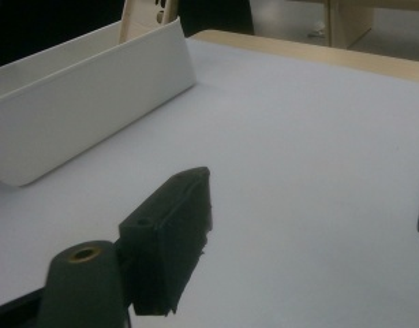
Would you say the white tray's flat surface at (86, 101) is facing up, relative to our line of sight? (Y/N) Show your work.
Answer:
Normal (right, down, forward): [0.62, 0.38, -0.69]
Result: N
